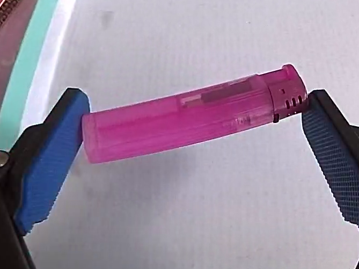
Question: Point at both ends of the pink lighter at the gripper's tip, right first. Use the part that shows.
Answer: (304,85) and (83,139)

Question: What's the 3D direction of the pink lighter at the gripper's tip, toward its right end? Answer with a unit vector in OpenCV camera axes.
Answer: [0.97, -0.24, -0.01]

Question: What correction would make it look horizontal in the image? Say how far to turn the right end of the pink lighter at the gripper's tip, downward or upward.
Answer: turn it 14 deg down

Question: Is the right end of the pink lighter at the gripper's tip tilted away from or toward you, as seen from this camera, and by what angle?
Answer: 3 deg away

